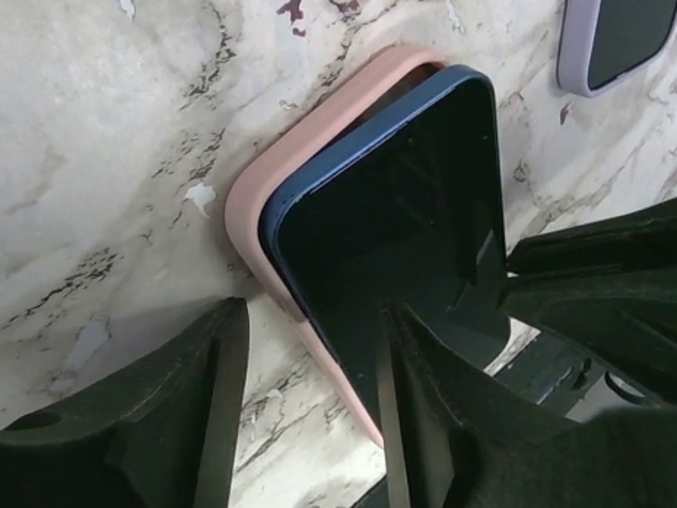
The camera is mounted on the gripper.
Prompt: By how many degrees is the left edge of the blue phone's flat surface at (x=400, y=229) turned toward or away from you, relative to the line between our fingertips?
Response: 35 degrees toward me

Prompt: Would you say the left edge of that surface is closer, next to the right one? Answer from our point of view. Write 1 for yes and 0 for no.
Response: 1

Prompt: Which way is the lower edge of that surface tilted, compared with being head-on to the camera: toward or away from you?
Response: away from me

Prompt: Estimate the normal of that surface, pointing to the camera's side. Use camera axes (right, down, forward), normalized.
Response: x=0.58, y=0.48, z=-0.66

